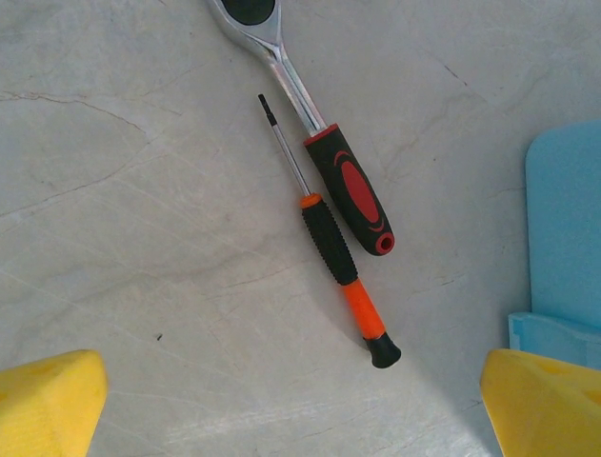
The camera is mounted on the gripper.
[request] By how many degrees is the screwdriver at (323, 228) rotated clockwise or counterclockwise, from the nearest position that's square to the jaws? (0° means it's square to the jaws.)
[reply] CCW by 26 deg
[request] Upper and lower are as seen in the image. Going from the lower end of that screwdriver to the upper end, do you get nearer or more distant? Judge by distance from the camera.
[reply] Nearer
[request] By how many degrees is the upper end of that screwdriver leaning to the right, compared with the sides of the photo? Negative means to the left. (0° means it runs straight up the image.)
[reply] -25
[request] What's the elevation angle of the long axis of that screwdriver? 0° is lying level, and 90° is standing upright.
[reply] 4 deg
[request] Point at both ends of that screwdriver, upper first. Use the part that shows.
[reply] (259, 94) and (389, 366)
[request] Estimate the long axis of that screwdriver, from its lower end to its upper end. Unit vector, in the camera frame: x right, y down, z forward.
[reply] x=-0.43, y=-0.89, z=-0.14
